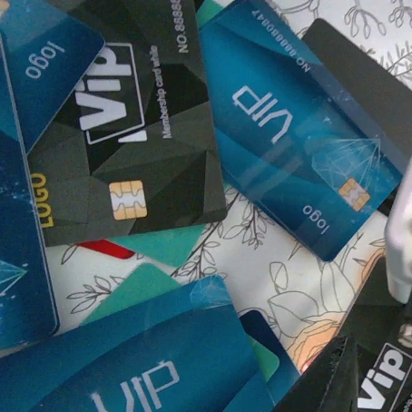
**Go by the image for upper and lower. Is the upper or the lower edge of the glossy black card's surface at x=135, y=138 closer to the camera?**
the lower edge

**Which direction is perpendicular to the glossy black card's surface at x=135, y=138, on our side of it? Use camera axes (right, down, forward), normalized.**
x=0.05, y=-0.11, z=-0.99

